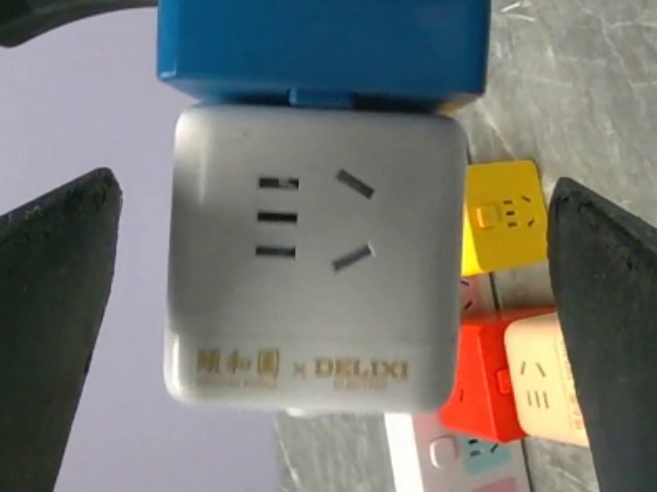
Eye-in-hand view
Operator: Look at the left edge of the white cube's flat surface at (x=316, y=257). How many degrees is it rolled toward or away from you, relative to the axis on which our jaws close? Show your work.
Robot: Normal (right, down, forward): x=0.02, y=0.15, z=-0.99
Line between the fingertips: x=1.00, y=0.02, z=-0.05
Result: toward me by 4°
